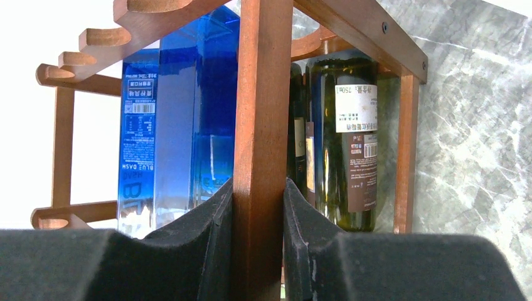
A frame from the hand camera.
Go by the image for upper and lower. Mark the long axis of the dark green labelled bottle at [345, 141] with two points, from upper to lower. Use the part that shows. [341, 50] and [349, 231]
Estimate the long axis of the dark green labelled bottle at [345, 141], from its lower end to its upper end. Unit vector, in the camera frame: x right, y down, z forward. x=-0.07, y=-1.00, z=-0.07
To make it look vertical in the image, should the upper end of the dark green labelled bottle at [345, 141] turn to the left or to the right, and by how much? Turn it to the right by 3°
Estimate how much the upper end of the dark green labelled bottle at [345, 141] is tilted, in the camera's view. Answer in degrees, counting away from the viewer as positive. -3
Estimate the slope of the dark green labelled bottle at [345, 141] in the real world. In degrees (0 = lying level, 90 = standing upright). 7°
